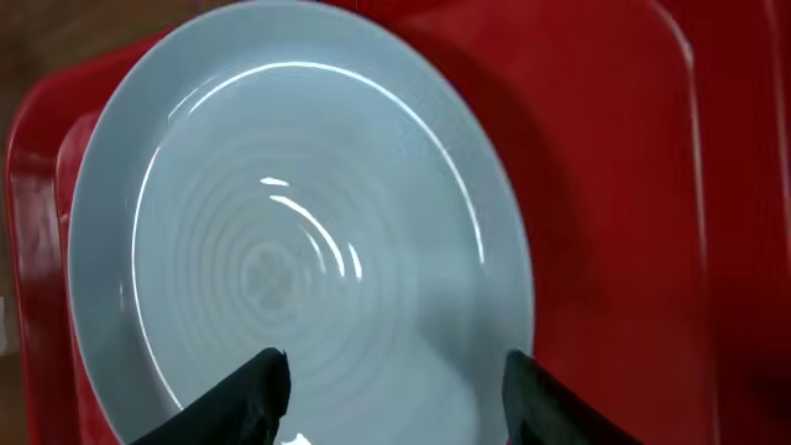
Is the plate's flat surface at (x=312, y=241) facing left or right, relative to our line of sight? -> Left
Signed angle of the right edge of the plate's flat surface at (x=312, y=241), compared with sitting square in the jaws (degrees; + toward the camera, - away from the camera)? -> 20
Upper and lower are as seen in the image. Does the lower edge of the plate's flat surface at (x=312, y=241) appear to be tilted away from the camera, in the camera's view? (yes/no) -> Yes
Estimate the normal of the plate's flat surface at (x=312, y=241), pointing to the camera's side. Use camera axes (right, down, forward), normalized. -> (-0.33, 0.08, -0.94)
